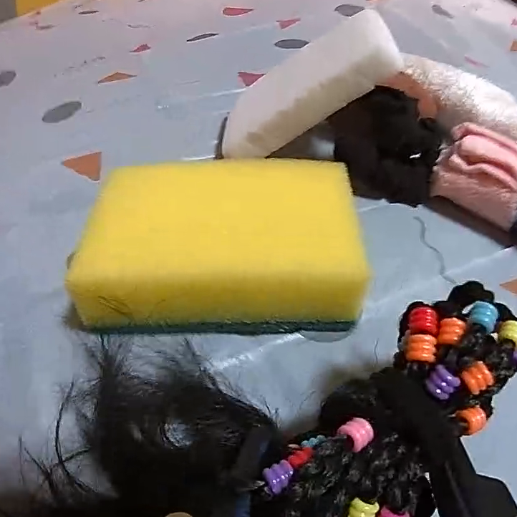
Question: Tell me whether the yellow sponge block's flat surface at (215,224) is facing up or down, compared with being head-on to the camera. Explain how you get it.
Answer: Normal (right, down, forward): (0.00, -0.69, -0.73)
Result: up

